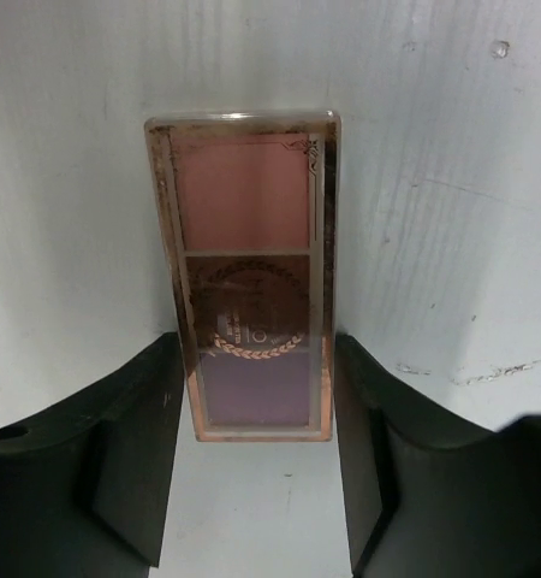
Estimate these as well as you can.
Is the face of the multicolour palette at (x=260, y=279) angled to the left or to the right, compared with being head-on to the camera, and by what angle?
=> 4° left.
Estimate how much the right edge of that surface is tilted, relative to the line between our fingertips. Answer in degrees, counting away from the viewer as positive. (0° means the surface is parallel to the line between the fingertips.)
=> -2
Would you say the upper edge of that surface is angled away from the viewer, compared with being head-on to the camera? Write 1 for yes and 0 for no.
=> 0
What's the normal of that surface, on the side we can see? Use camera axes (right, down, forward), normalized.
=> x=-0.05, y=0.46, z=-0.89
